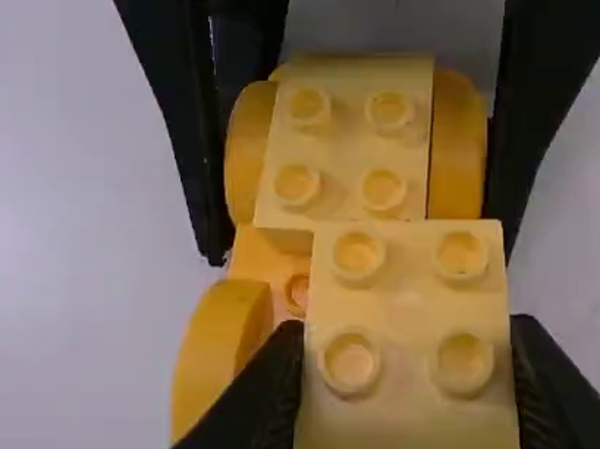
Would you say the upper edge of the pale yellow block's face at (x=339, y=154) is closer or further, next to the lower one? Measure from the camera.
further

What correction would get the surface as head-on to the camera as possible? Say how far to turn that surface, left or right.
turn it right by 8 deg

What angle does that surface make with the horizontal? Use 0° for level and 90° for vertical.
2 deg

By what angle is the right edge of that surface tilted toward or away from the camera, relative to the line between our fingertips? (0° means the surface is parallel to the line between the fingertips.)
0 deg

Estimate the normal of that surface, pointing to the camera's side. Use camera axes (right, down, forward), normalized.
(-0.19, -0.26, -0.95)

